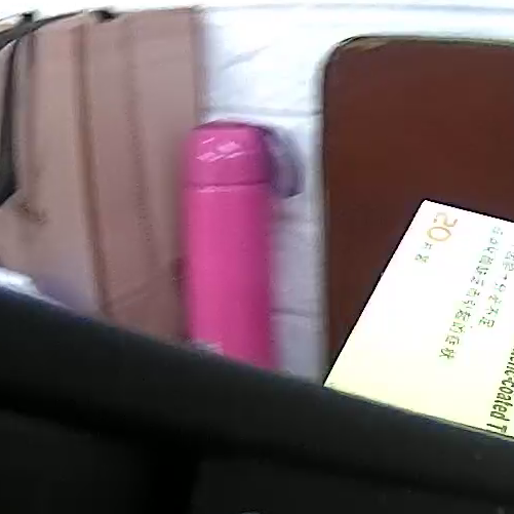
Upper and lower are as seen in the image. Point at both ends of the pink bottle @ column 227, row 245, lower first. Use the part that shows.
column 231, row 369 and column 227, row 121
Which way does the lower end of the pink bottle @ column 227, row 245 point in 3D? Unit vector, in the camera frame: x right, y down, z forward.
x=0.01, y=0.98, z=0.20
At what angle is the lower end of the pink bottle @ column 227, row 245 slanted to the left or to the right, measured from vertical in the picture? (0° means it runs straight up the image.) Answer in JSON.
{"direction": "right", "degrees": 1}
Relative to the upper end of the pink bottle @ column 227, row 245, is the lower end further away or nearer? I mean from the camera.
further away
